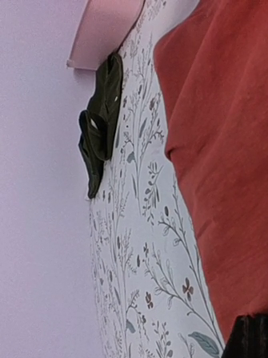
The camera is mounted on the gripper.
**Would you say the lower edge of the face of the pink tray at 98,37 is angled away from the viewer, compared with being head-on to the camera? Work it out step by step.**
Normal (right, down, forward): [0.06, 0.99, -0.08]
Result: Yes

